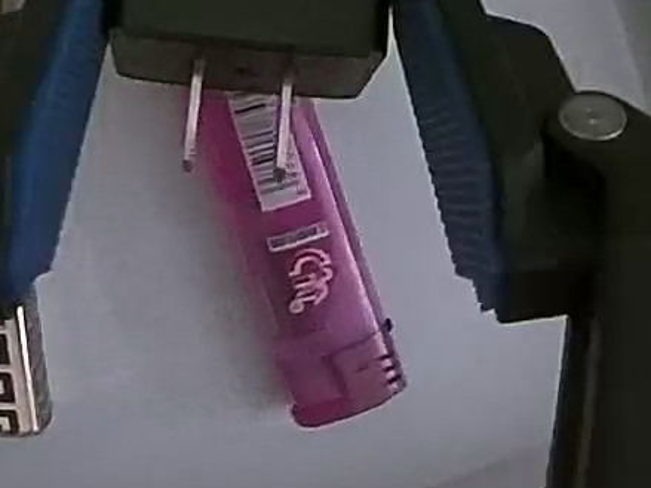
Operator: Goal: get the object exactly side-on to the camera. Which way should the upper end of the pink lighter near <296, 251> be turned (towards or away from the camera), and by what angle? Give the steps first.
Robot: Ends: upper <231, 86>; lower <364, 412>
Axis, lower to upper (right, down, forward): [-0.36, -0.93, -0.04]
Result: Turn it away from the camera by 2°
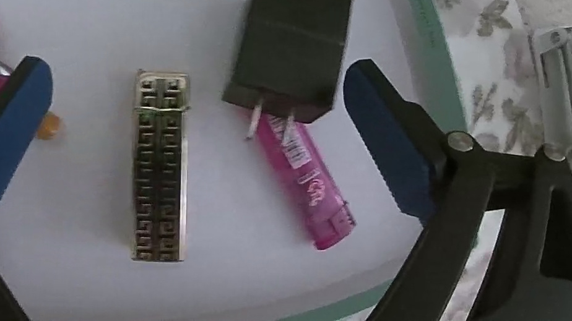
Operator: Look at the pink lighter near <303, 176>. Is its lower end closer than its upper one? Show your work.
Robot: Ends: lower <343, 240>; upper <263, 110>
Axis, upper to lower (right, down, forward): [0.50, 0.84, 0.23]
Result: No
